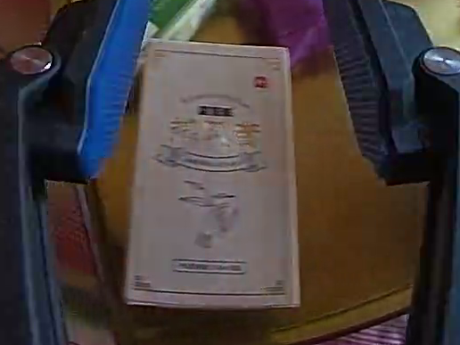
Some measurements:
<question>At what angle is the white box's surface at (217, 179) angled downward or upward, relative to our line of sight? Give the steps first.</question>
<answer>Normal (right, down, forward): [0.12, -0.22, -0.97]
Result: 12 deg upward</answer>
